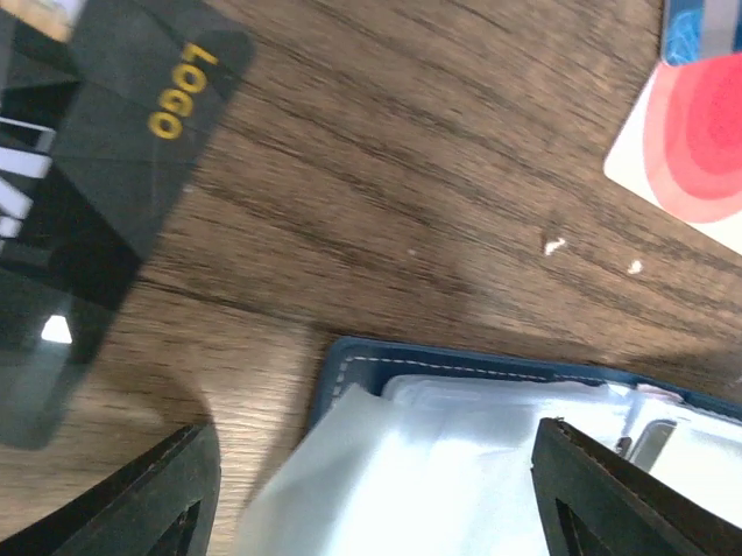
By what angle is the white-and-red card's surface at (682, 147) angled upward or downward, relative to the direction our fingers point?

upward by 2 deg

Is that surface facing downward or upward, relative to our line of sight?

downward

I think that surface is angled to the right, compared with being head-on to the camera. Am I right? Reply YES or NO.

YES

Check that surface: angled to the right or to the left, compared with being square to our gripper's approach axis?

to the right

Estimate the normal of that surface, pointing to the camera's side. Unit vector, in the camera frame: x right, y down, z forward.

x=0.27, y=0.35, z=-0.90

